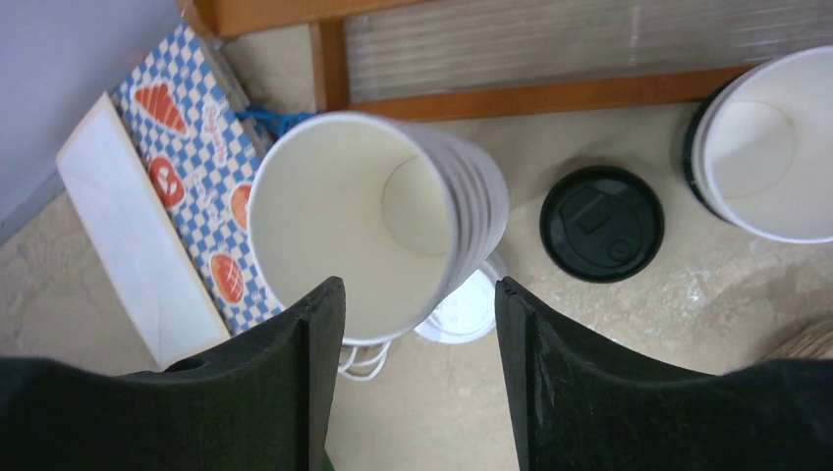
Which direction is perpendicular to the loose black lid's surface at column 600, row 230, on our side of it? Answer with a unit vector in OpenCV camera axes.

[-0.30, 0.11, -0.95]

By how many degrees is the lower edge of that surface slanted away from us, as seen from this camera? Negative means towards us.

6

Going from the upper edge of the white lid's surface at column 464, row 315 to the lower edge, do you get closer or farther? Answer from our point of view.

farther

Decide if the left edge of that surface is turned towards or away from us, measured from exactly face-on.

away

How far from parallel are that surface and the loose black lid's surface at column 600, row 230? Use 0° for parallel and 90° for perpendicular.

8°

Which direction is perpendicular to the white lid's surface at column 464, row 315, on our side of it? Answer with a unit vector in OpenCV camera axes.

[-0.25, 0.24, -0.94]

